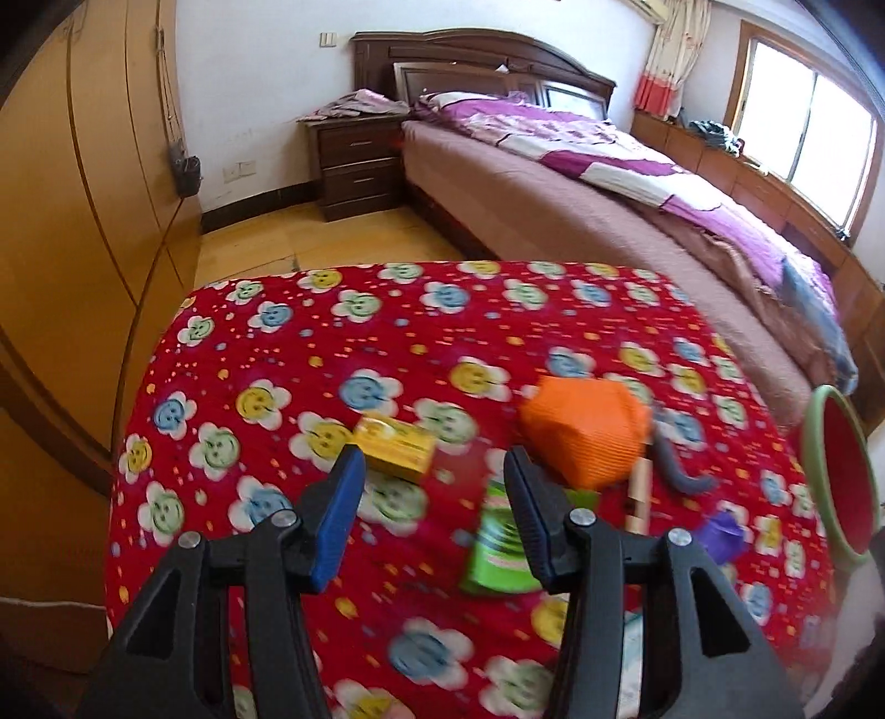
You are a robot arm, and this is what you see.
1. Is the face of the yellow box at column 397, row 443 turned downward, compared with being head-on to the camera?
no
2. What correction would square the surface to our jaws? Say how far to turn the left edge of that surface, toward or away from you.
turn it away from me by 4°
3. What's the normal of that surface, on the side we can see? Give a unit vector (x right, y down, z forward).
(0.09, -0.68, -0.73)
